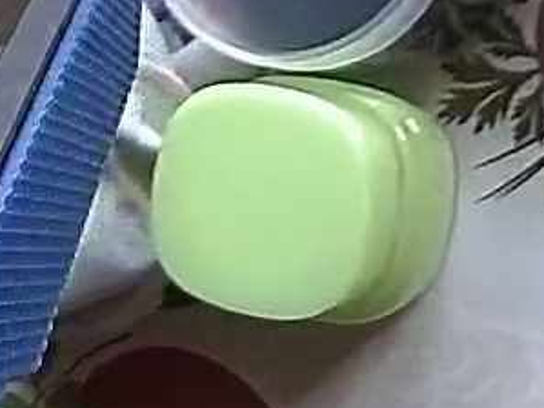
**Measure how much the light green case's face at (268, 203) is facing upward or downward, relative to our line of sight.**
downward by 1 degree

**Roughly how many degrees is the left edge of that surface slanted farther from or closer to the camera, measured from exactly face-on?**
farther from the camera by 25 degrees

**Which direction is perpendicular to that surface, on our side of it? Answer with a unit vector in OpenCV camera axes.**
[-0.42, 0.02, -0.91]

